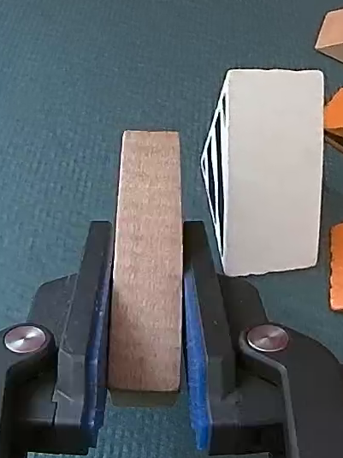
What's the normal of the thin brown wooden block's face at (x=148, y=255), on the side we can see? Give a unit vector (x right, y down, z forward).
[0.10, -0.46, -0.88]

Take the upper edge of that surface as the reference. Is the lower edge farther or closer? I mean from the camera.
closer

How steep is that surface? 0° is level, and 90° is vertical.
3°

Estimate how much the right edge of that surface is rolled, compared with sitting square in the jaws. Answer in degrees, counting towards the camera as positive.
-3

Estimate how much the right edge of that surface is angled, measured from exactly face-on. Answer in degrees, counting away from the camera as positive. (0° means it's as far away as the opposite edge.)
4

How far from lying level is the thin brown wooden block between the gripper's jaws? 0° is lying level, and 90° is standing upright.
0°

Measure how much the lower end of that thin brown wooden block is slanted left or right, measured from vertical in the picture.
left by 3°

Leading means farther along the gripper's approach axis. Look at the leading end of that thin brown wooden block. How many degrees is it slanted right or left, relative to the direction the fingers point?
right by 3°

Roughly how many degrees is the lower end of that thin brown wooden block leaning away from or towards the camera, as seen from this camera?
towards the camera by 26°

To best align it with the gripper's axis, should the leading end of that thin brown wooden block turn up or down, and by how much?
turn it down by 33°

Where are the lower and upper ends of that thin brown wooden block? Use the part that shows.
(x=142, y=398) and (x=154, y=130)

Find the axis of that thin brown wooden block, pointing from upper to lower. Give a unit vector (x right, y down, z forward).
[-0.02, 0.88, -0.47]

